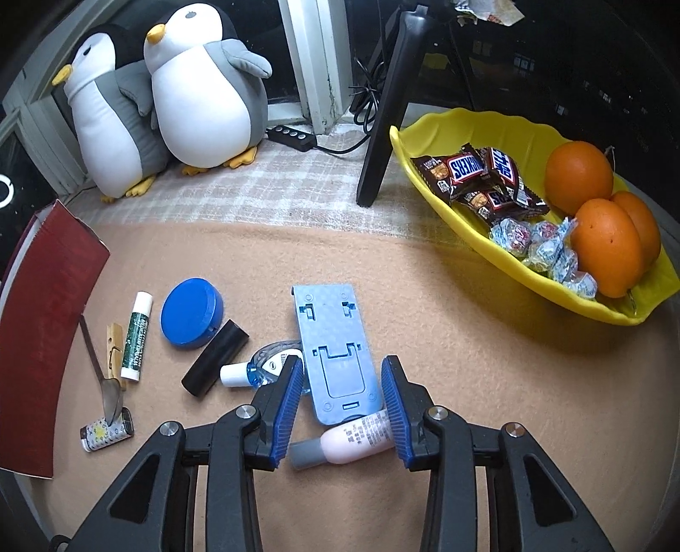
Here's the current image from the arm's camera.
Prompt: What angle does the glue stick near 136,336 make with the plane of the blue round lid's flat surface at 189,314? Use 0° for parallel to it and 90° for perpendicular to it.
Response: 1°

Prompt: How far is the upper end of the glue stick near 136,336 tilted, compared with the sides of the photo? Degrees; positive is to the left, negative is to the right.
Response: -10

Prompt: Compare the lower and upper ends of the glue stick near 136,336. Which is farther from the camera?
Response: Upper

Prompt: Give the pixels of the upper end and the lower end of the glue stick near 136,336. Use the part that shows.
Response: 146,292 and 130,379

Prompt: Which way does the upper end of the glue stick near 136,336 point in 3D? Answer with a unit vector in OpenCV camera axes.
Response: x=-0.06, y=-0.85, z=0.52

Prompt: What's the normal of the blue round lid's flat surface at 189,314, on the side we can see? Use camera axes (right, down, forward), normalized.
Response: x=-0.08, y=-0.49, z=-0.87

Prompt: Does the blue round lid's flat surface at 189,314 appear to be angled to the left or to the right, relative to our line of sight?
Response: Left

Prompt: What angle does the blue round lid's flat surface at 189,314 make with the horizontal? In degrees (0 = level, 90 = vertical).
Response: 2°

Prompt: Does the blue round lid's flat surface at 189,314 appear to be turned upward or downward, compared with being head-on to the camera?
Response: Up

